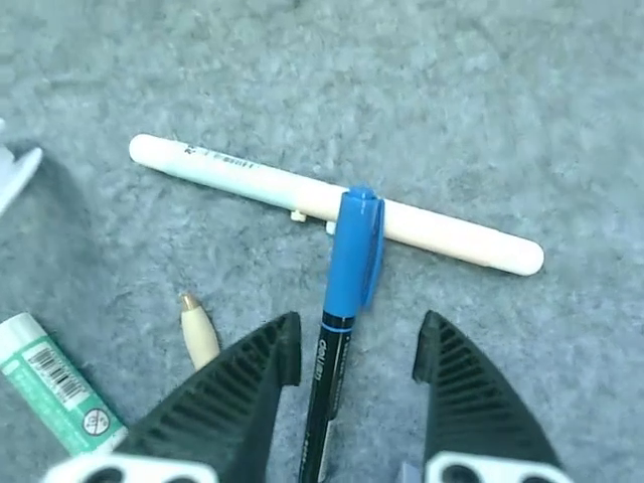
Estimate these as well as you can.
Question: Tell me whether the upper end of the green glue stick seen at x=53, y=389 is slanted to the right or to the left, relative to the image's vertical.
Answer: left

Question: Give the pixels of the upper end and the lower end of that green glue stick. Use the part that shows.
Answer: x=3, y=321 and x=103, y=454

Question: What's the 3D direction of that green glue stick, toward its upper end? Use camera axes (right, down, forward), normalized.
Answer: x=-0.61, y=-0.79, z=0.03

